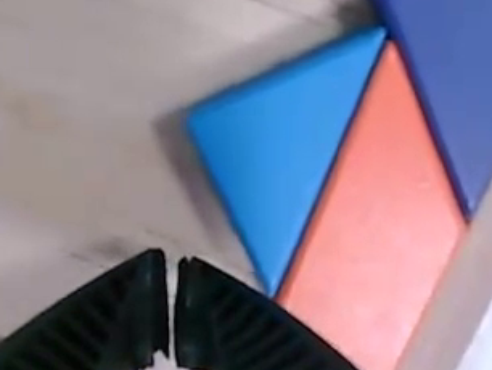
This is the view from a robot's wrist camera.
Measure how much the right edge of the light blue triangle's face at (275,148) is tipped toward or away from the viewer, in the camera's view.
Away by 4 degrees
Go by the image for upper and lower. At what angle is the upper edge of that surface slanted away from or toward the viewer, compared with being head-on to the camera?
Toward by 14 degrees
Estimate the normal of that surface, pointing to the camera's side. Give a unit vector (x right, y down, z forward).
x=0.03, y=0.28, z=-0.96
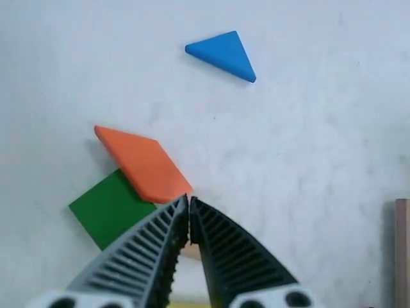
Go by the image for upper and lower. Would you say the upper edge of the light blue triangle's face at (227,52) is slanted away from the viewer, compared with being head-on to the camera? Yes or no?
Yes
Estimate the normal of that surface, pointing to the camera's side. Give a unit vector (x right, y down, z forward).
x=0.06, y=-0.12, z=-0.99
